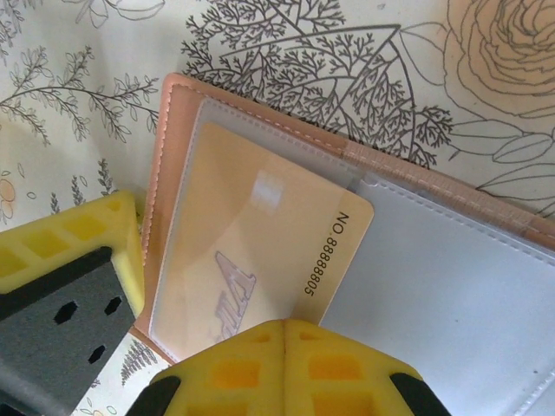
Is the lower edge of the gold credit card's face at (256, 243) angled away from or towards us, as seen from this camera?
Away.
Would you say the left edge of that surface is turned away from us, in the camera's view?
Yes.
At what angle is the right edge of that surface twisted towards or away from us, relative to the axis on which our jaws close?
27 deg towards.
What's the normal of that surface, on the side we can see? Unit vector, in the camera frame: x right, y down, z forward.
[-0.46, 0.19, -0.87]
